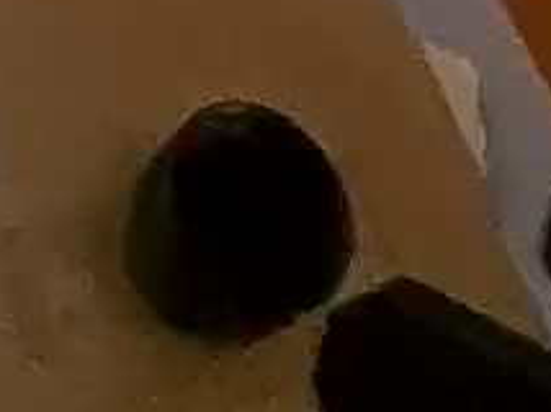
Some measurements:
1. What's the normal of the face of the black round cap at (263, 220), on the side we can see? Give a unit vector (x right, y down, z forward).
[0.52, -0.30, -0.80]
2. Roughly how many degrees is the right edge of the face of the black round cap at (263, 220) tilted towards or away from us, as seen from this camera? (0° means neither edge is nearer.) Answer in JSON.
{"direction": "away", "degrees": 33}
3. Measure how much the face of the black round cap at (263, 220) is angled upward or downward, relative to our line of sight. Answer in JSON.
{"direction": "up", "degrees": 20}
